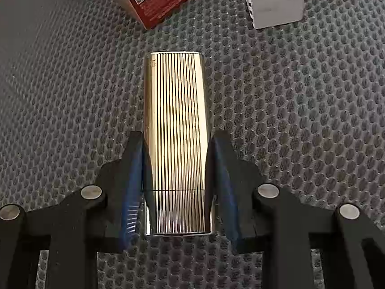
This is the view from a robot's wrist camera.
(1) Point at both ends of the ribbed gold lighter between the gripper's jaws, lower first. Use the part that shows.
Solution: (180, 235) and (174, 51)
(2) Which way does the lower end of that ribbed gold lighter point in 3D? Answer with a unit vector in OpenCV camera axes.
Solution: [0.05, 0.98, -0.21]
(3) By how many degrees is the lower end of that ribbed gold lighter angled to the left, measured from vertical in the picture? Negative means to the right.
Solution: -2
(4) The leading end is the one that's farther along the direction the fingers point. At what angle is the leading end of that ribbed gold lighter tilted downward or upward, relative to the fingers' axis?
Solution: Up by 47 degrees
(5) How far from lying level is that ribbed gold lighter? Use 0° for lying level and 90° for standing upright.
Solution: 3 degrees
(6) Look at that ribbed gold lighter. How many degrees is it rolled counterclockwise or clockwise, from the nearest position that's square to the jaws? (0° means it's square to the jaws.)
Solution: CCW by 3 degrees
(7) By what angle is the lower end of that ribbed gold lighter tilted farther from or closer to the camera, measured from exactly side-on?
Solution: Closer by 14 degrees
